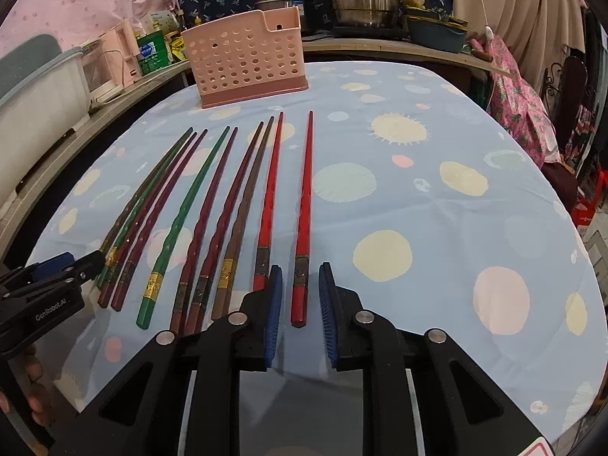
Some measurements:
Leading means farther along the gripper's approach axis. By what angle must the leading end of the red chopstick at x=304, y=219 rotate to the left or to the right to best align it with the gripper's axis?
turn it 4 deg left
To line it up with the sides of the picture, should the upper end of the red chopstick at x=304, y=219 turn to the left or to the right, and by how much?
turn it 4 deg left
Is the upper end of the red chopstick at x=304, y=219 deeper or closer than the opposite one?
deeper
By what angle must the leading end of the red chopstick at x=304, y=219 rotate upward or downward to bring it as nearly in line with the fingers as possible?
turn it 32 deg down
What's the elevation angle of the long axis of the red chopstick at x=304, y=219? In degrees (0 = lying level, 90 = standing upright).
1 deg
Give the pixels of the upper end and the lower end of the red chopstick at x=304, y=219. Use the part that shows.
x=311, y=110 and x=297, y=327
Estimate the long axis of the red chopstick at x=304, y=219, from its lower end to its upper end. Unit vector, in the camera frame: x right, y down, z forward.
(0.05, -0.77, 0.64)
